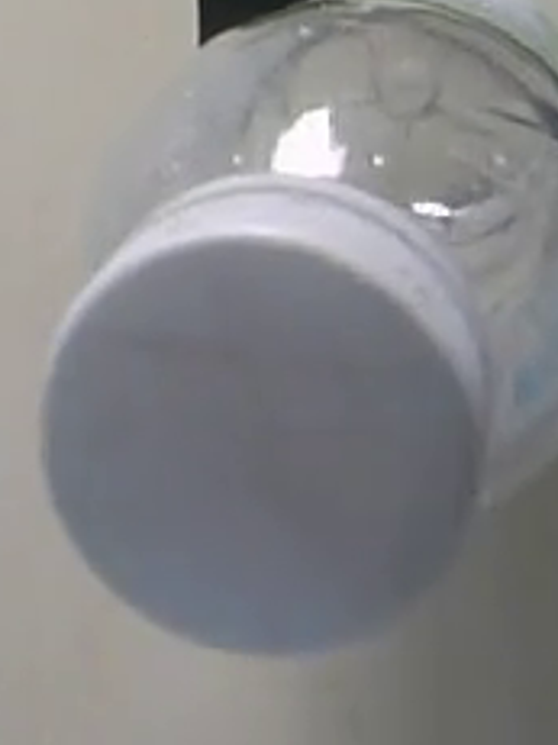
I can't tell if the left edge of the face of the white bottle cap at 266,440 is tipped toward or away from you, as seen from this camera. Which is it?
Away from me.

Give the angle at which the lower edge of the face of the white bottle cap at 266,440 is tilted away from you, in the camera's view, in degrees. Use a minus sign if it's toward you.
21

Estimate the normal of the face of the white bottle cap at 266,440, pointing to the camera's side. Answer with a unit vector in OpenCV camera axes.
(-0.18, 0.31, -0.93)

